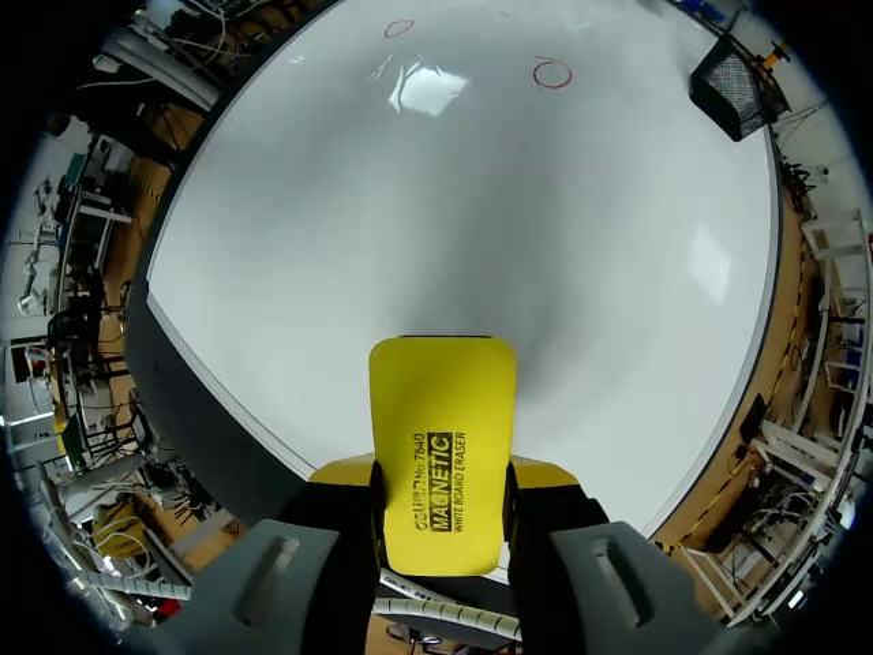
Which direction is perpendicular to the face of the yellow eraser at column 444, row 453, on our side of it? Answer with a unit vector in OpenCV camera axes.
(-0.05, -0.02, -1.00)
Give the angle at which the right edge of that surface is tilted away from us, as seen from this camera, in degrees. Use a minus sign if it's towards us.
-1
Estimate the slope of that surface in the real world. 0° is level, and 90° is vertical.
6 degrees
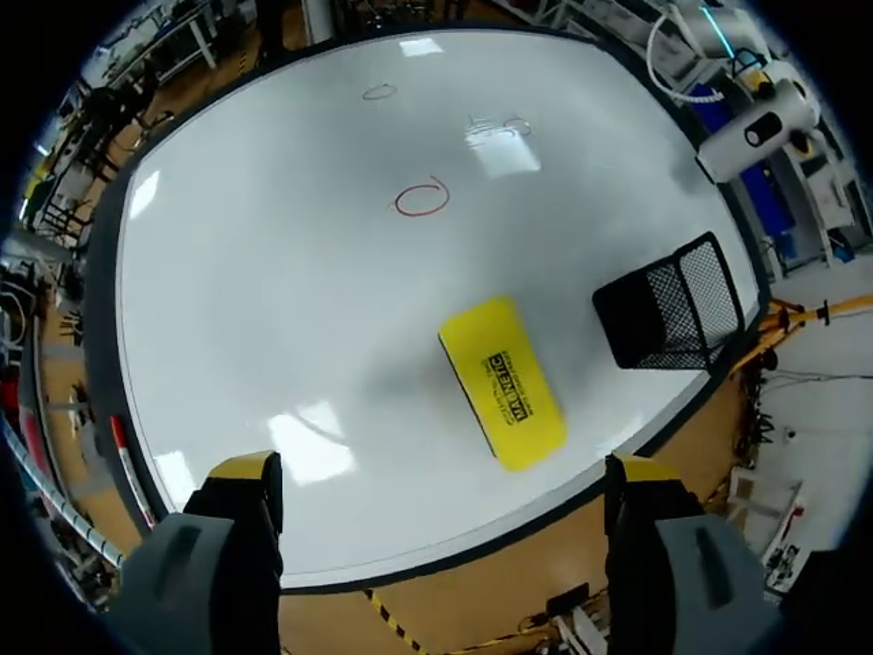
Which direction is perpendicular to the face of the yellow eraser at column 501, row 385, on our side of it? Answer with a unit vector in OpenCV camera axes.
(0.06, -0.15, -0.99)
